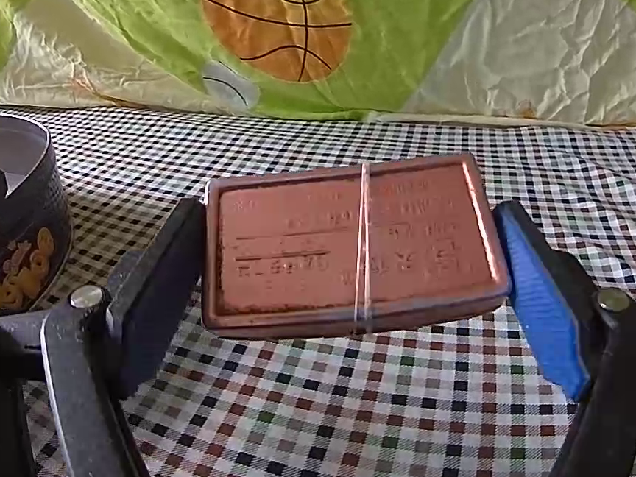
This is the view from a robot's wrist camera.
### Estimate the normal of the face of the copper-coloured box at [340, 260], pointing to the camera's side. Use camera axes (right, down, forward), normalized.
x=-0.10, y=-0.40, z=-0.91

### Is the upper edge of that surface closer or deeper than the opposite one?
Deeper.

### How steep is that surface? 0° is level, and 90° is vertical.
30 degrees.

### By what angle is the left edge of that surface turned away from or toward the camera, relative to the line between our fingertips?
3 degrees away from the camera.

